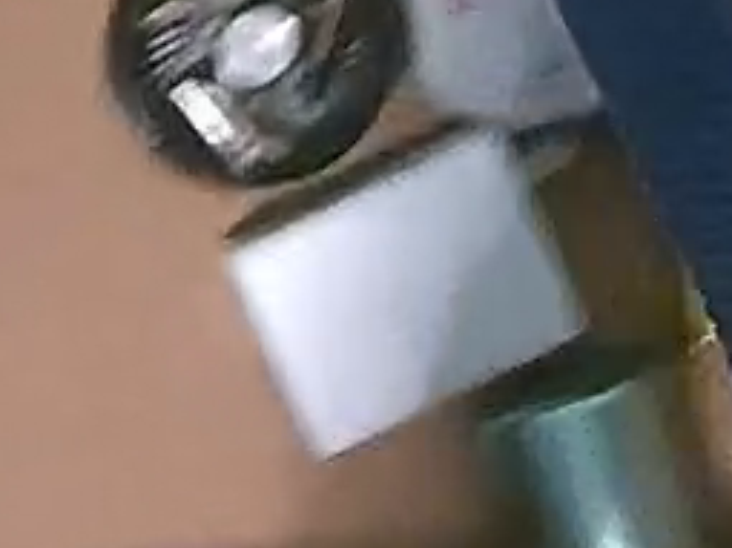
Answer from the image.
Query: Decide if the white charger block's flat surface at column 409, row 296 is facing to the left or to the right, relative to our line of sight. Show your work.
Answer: Normal (right, down, forward): [0.16, 0.10, -0.98]
Result: to the right
